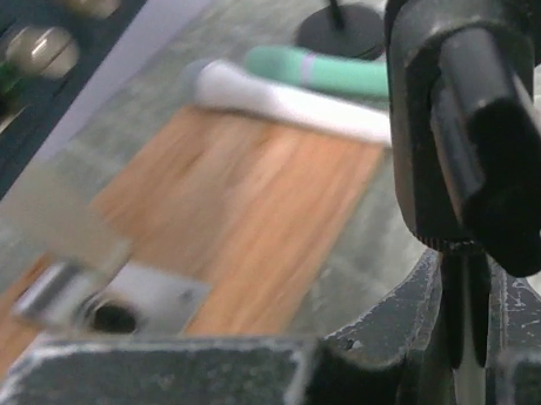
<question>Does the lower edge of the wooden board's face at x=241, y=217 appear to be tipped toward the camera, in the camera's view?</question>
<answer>yes</answer>
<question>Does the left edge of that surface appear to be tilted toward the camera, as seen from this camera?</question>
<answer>no</answer>
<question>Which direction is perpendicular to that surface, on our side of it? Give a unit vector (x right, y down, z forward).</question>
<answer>x=-0.34, y=-0.59, z=-0.73</answer>
